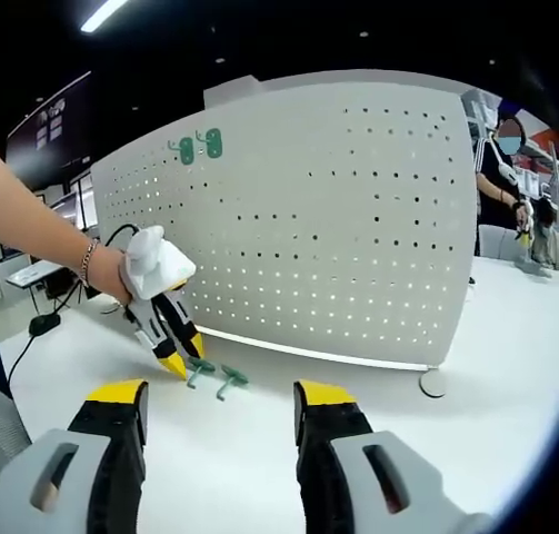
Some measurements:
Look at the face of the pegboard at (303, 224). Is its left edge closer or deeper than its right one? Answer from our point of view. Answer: deeper
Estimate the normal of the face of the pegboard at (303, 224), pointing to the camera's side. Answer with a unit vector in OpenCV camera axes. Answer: x=-0.32, y=0.29, z=-0.90
